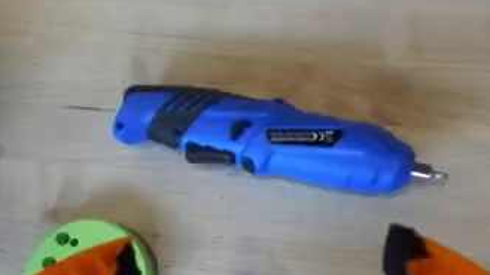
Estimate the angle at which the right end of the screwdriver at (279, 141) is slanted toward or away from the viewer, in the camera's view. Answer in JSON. {"direction": "toward", "degrees": 10}
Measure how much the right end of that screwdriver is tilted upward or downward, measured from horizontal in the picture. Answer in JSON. {"direction": "down", "degrees": 13}
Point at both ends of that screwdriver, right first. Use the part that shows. (445, 179) and (116, 104)
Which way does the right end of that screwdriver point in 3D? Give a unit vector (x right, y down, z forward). (0.95, 0.22, -0.21)
